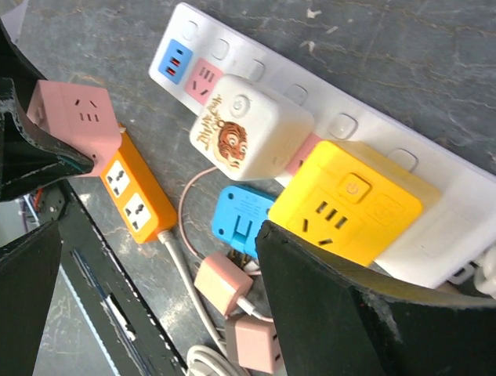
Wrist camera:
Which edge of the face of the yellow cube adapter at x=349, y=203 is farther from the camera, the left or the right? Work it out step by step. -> Normal (right, down, forward): x=-0.51, y=0.08, z=-0.85
Result: Left.
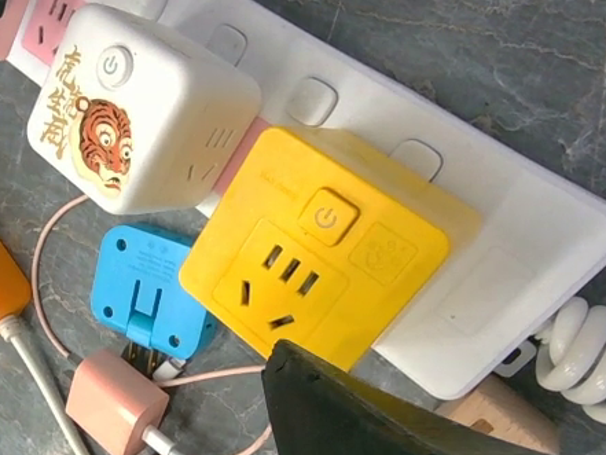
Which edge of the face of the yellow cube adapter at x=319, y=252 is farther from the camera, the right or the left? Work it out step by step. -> Normal (right, down, forward): x=-0.33, y=0.11, z=-0.94
Result: Left.
